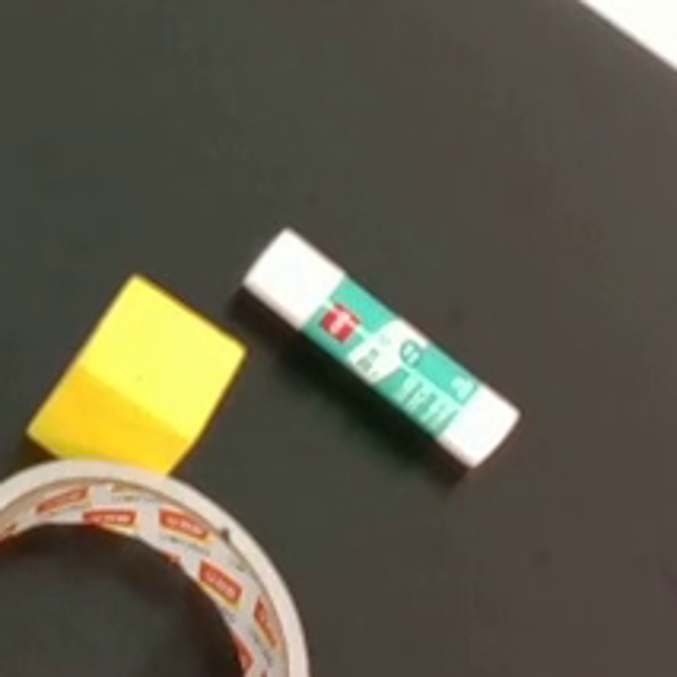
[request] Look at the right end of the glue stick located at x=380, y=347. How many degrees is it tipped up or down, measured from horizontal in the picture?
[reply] Down by 39 deg.
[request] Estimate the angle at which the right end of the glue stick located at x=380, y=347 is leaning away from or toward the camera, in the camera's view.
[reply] Away by 2 deg.
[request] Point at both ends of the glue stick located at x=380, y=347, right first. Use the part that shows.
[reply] x=500, y=444 and x=263, y=254
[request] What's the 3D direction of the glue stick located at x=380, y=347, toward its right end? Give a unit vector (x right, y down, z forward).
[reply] [0.77, 0.64, 0.02]
